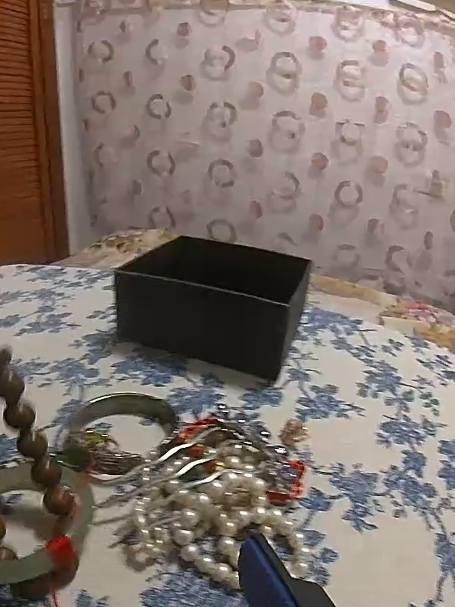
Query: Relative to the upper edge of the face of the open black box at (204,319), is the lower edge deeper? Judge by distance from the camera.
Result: yep
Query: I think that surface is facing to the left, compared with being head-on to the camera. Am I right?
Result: yep
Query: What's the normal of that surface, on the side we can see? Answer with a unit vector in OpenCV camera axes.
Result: x=-0.30, y=0.35, z=-0.89
